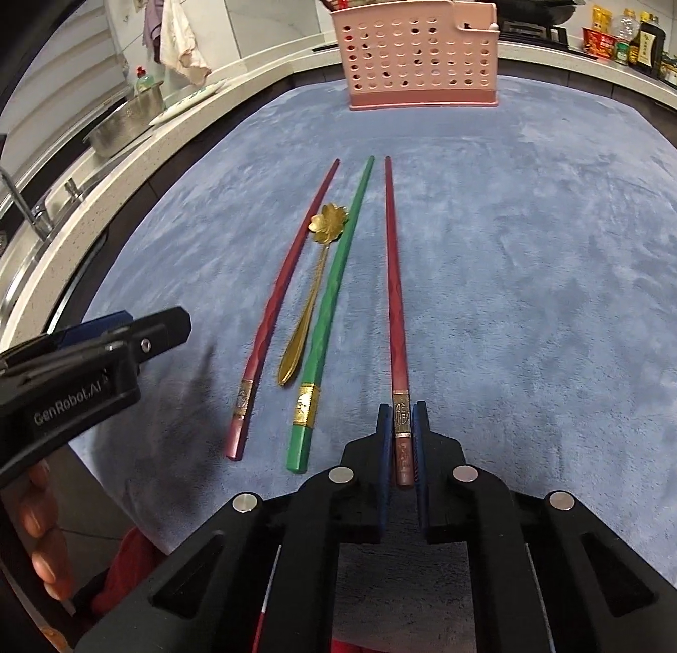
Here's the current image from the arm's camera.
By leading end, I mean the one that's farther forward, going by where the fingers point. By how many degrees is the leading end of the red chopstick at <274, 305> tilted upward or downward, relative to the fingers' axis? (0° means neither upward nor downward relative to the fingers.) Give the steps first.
Ends: upper <338, 159>; lower <232, 460>
Axis, lower to upper (right, down, forward): x=0.19, y=-0.85, z=0.49
Fingers: x=0.20, y=-0.22, z=0.95
Result: Up by 46 degrees.
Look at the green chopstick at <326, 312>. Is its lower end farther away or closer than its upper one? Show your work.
Ends: lower <294, 472>; upper <373, 156>
Axis, upper to lower (right, down, forward): x=-0.18, y=0.84, z=-0.51
Result: Closer.
